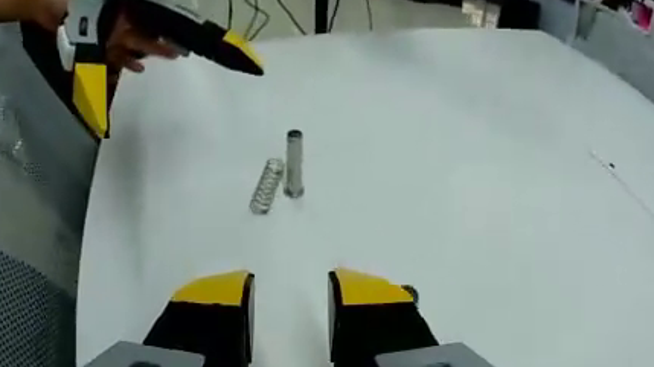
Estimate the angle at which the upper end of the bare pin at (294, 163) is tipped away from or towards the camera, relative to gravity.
towards by 2°
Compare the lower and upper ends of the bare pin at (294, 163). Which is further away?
lower
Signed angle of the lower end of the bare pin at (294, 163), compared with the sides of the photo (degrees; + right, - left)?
-2
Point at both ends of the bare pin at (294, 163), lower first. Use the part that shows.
(293, 197) and (295, 130)
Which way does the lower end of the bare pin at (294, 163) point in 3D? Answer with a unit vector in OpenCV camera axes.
[-0.09, 0.70, 0.71]
